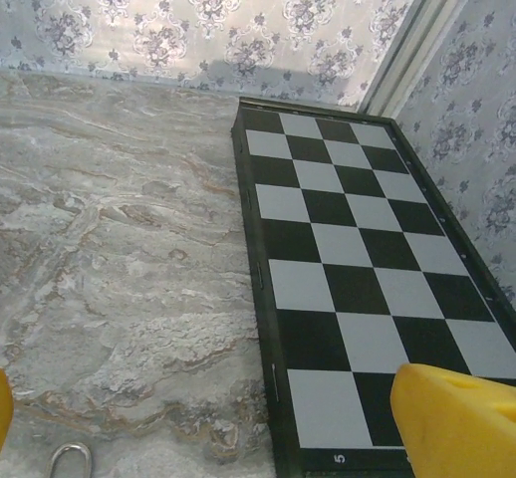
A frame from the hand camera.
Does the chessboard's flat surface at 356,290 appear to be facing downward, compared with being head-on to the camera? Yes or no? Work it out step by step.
Normal (right, down, forward): [0.27, -0.65, -0.71]
Result: No.
